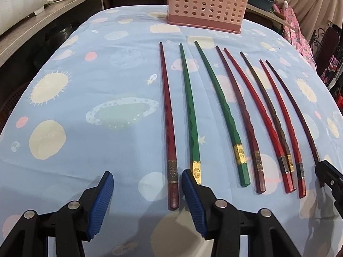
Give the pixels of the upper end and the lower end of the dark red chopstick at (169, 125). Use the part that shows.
(160, 42) and (173, 209)
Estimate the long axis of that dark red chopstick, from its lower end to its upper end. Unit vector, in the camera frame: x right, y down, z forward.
x=-0.07, y=-0.84, z=0.54
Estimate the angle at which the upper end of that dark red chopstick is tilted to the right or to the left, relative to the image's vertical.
Left by 5 degrees.
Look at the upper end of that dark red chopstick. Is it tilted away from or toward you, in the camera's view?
Away.
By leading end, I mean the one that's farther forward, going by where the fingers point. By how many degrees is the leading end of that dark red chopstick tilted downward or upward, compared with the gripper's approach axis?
Up by 43 degrees.
